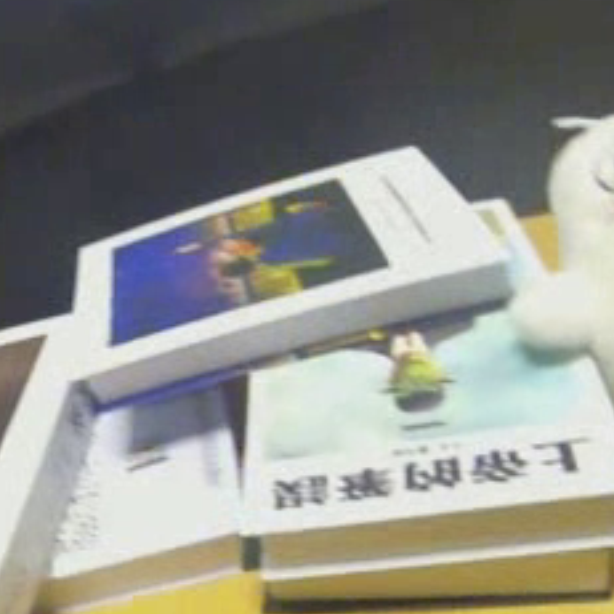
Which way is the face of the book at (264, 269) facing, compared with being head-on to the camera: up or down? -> up
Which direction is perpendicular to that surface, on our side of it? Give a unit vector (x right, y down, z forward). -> (-0.31, -0.78, -0.55)
